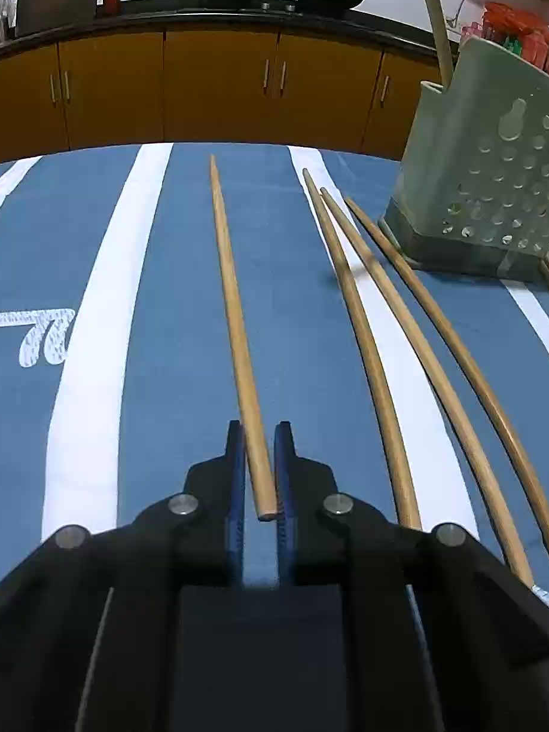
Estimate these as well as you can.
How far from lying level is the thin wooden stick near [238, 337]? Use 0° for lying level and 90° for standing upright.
1°
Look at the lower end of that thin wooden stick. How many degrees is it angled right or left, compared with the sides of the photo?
right by 9°
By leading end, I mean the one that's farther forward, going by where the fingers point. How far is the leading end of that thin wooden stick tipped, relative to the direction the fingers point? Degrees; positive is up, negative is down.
36
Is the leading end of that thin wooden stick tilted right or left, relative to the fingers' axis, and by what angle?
left by 11°
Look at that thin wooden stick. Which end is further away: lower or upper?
upper
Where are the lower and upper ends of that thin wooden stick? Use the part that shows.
[269, 519] and [211, 155]
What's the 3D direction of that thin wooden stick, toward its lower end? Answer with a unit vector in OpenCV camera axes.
[0.18, 0.81, -0.56]
